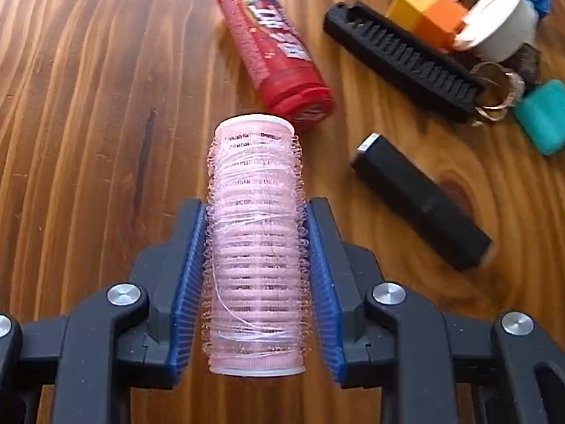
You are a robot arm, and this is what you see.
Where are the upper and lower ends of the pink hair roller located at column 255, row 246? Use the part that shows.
column 255, row 114 and column 255, row 376
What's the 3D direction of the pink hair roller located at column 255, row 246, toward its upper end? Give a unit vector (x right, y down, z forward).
x=-0.02, y=-0.99, z=0.13
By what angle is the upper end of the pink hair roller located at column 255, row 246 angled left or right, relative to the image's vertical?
0 degrees.
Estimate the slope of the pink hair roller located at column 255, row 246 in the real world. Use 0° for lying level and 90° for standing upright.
11 degrees.
